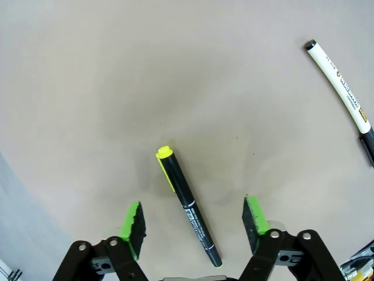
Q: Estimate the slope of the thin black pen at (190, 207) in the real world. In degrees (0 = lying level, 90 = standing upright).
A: 0 deg
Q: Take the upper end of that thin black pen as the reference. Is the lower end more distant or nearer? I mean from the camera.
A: more distant
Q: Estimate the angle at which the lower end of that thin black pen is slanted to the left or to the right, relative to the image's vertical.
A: 26 deg to the right
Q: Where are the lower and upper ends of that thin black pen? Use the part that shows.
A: (219, 266) and (162, 147)
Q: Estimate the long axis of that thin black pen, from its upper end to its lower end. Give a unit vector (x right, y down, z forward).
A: x=0.37, y=0.89, z=0.28
